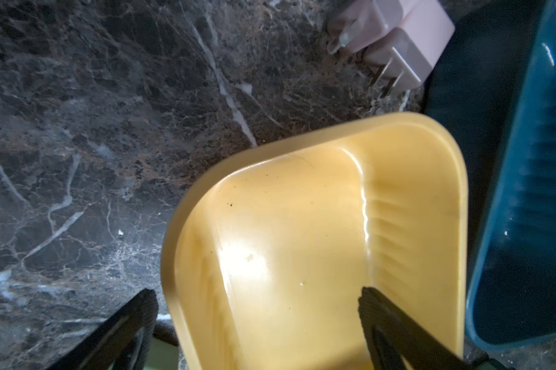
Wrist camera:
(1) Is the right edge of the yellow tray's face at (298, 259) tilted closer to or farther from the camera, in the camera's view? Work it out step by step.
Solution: Normal (right, down, forward): (0.30, 0.20, -0.93)
Result: Farther from the camera
